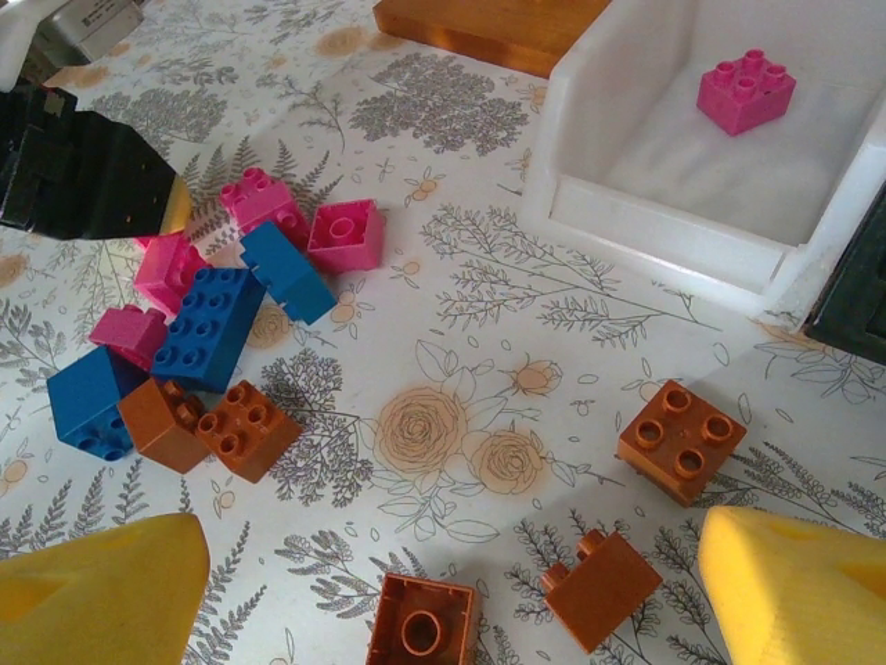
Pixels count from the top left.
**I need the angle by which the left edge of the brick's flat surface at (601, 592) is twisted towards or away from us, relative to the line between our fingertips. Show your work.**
Normal (right, down, forward): [-0.20, -0.51, -0.84]
Line between the fingertips: [1.00, -0.02, -0.01]
Result: away by 11 degrees

